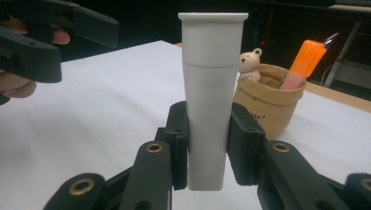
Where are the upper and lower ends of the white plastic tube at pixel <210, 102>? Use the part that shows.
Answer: <215, 13> and <205, 191>
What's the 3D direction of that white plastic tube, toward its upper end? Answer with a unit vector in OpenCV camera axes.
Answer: x=-0.01, y=-0.89, z=-0.45
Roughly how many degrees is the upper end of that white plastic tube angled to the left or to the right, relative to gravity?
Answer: Left by 4°.
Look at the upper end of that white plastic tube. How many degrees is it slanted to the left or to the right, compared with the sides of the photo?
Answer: Right by 3°.
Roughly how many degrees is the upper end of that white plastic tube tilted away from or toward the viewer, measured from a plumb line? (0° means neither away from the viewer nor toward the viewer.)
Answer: Away by 6°.
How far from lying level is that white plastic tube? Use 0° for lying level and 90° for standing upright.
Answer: 82°.
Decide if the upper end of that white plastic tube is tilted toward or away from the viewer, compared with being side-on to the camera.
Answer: Toward.
